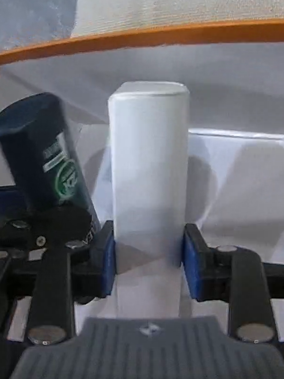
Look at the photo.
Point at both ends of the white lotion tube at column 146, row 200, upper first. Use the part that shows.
column 146, row 81 and column 147, row 318
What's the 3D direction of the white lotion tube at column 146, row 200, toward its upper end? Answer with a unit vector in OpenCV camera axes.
(-0.01, -0.94, -0.35)
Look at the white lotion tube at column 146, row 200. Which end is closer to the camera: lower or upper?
the upper end
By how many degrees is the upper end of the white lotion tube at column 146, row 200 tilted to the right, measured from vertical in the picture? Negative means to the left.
0
